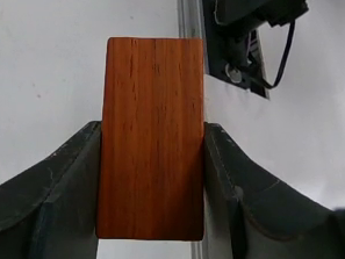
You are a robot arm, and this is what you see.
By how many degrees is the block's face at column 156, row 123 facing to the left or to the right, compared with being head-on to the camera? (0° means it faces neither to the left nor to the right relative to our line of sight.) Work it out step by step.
Normal (right, down, forward): (-0.03, -0.24, -0.97)
Result: to the left by 4°
